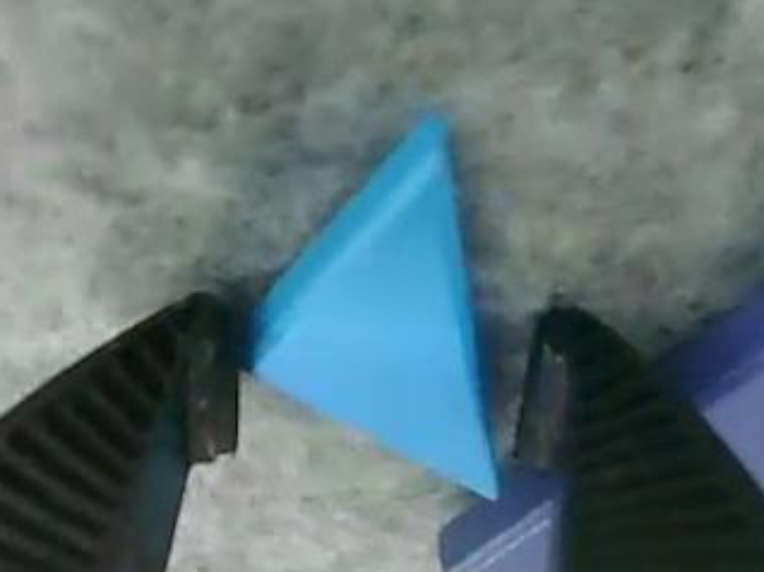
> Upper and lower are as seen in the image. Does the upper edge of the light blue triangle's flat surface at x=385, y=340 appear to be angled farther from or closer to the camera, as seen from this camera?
Closer.
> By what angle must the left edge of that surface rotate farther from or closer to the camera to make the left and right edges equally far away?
Turn it 4° farther from the camera.
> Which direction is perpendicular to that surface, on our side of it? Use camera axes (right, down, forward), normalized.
[0.06, 0.61, -0.79]
